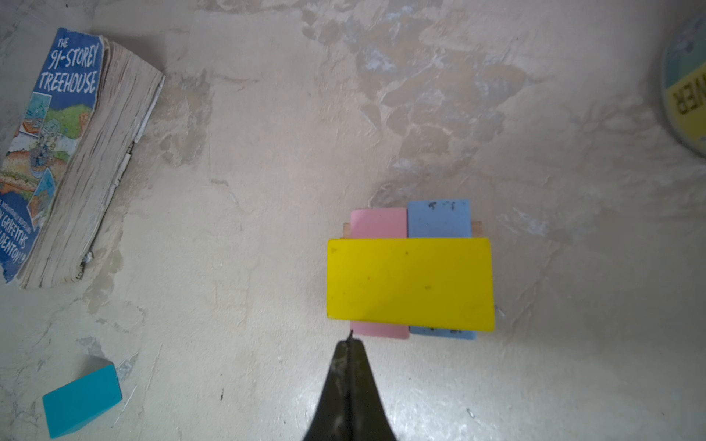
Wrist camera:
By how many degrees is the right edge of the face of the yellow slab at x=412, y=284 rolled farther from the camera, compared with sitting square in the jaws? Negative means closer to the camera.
-15
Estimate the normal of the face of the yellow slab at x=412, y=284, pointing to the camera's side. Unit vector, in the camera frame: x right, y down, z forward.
(-0.23, -0.12, -0.97)
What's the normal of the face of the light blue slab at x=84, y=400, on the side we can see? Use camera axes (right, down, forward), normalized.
(0.42, -0.47, -0.77)
